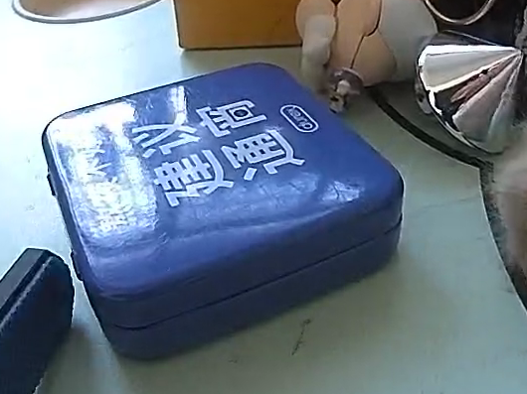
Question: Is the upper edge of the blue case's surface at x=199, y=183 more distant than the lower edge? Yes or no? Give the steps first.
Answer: Normal (right, down, forward): x=-0.03, y=-0.71, z=-0.70
Result: yes

